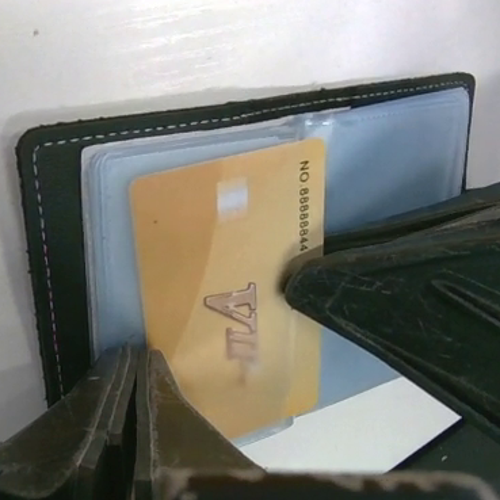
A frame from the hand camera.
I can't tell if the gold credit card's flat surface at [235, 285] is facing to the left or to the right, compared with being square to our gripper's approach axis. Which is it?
Right

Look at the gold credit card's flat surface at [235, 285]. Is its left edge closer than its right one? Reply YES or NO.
YES

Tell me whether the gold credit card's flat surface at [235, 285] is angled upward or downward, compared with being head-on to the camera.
Down

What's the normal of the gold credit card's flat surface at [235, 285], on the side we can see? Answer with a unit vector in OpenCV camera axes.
[0.58, 0.23, -0.78]

